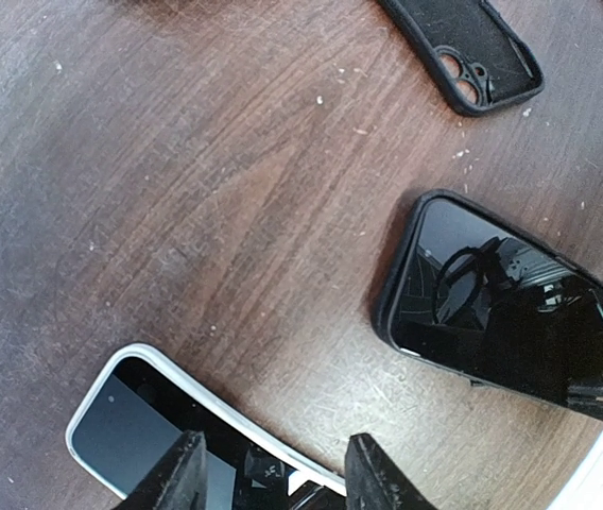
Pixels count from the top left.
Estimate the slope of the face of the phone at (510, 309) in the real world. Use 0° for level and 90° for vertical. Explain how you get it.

Normal (right, down, forward): (0.06, -0.05, -1.00)
Up: (0.07, -0.06, -1.00)
Result: 1 deg.

